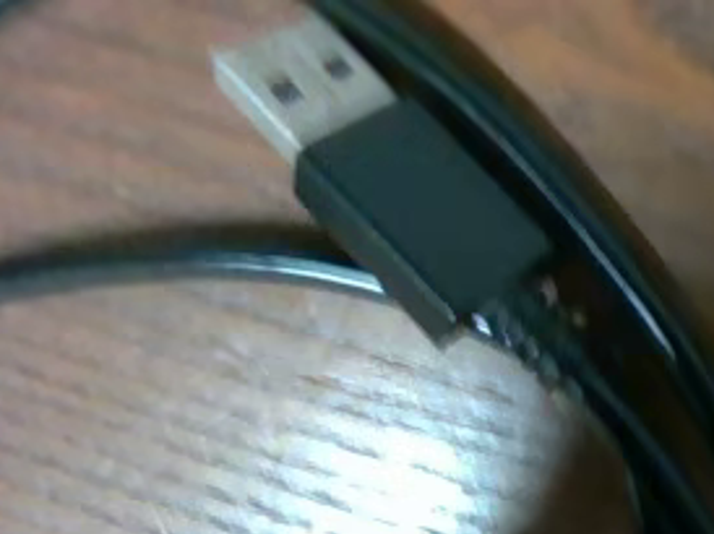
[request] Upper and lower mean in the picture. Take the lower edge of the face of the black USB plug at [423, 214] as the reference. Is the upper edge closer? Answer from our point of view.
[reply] no
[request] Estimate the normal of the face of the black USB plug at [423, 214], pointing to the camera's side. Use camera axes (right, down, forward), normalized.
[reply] x=-0.05, y=-0.47, z=-0.88
